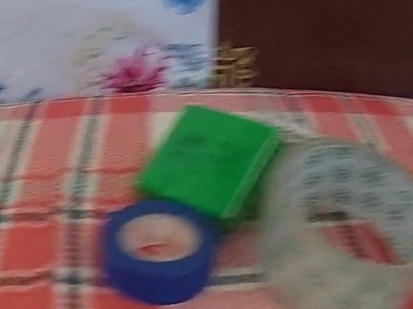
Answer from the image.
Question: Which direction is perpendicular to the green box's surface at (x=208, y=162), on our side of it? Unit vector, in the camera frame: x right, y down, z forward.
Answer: [-0.26, -0.56, -0.78]

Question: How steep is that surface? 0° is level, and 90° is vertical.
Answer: 30°

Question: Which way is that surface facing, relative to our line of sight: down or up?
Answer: up

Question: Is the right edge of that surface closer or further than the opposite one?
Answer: closer

